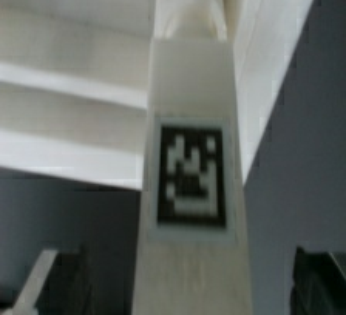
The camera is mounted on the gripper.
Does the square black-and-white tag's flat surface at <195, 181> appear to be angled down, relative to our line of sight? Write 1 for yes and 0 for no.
0
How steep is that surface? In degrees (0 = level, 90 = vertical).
80 deg
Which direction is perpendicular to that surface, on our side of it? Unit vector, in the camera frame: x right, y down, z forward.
(0.00, -0.48, -0.88)
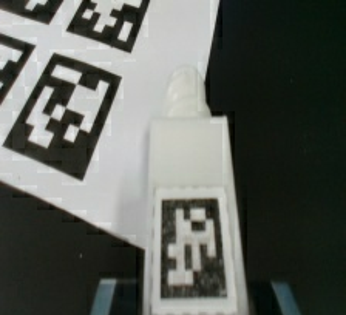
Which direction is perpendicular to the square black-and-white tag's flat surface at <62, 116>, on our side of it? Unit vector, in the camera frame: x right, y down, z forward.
(0.00, -0.65, -0.76)
